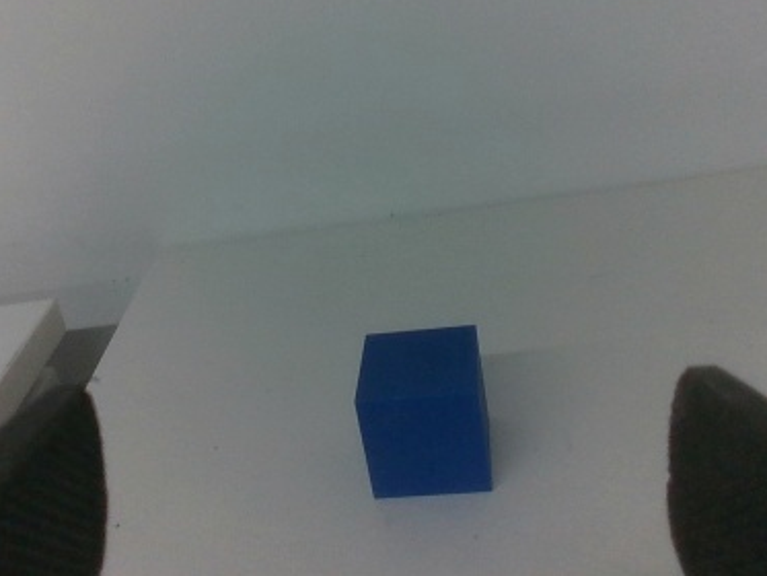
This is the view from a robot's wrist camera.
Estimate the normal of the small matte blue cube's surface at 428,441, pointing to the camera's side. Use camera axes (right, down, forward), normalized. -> [-0.03, 0.52, -0.85]
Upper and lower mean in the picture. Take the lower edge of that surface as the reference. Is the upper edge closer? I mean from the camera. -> yes
